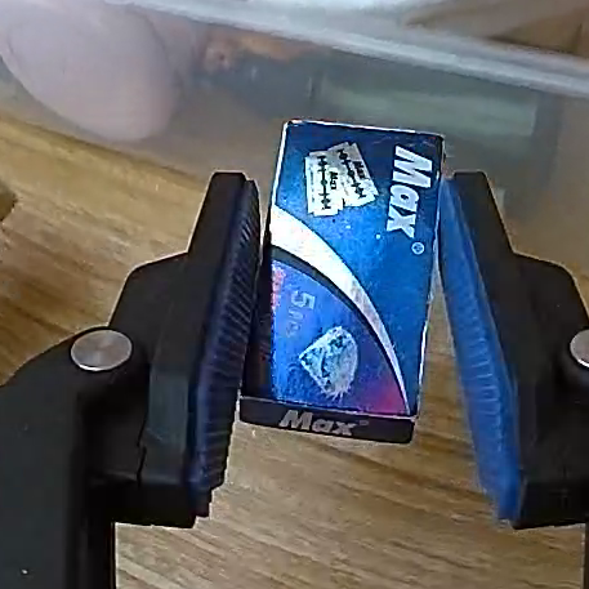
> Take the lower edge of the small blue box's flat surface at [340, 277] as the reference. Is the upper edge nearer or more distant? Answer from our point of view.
More distant
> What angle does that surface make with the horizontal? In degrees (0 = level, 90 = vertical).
16°
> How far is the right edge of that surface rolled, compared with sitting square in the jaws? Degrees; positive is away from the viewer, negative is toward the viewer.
0
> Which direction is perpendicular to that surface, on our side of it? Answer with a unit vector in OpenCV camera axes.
x=-0.04, y=-0.26, z=-0.97
